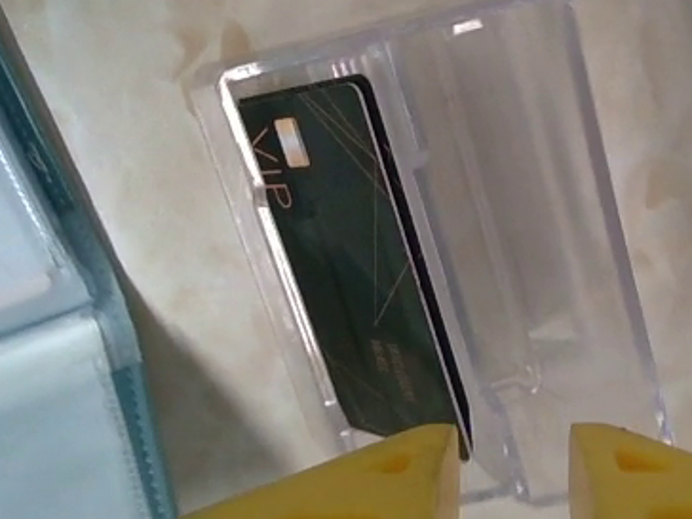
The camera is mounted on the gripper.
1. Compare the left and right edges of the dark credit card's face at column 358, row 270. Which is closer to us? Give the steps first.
Normal (right, down, forward): [-0.62, 0.35, -0.70]
Result: right
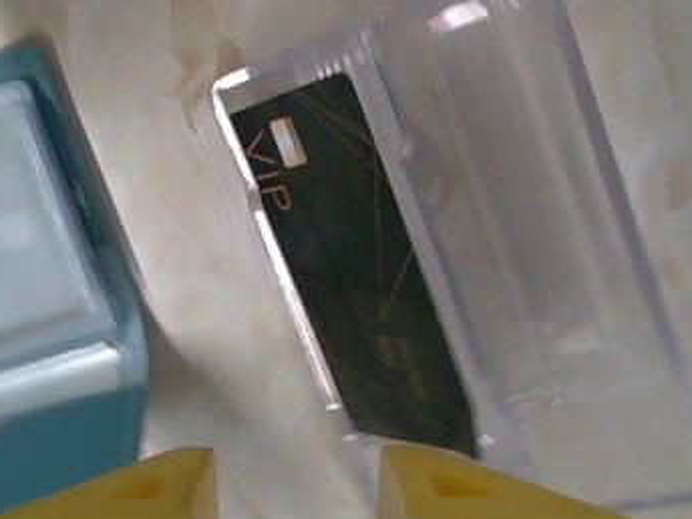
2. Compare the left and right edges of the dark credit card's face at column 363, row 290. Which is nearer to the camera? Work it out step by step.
Normal (right, down, forward): [-0.55, 0.42, -0.73]
Result: right
